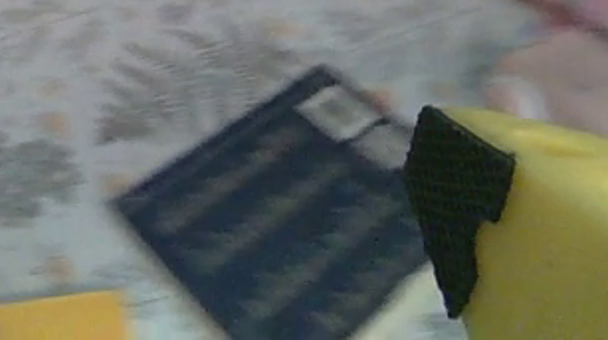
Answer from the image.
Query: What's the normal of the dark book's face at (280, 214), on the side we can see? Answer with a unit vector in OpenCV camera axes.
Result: (0.12, -0.65, -0.75)
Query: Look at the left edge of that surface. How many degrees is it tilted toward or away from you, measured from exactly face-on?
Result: Toward me by 8 degrees
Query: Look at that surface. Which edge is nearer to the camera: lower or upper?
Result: The lower edge
